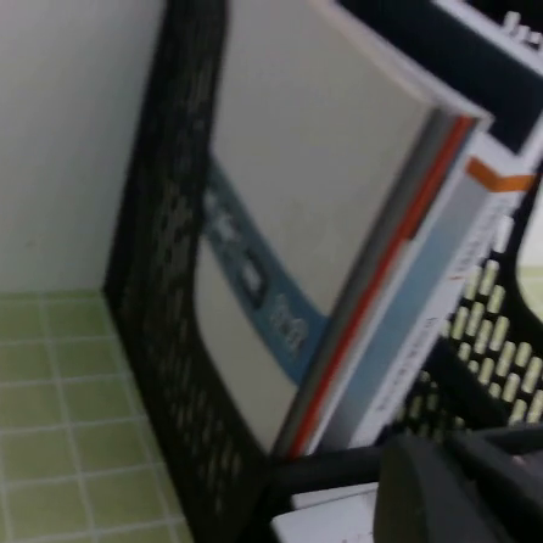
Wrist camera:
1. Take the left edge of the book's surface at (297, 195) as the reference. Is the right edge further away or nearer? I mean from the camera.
nearer
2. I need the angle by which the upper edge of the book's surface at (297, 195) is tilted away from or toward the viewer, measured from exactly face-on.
toward by 3 deg
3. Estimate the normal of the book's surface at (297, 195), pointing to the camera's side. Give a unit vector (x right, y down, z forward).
[-0.87, 0.07, -0.48]
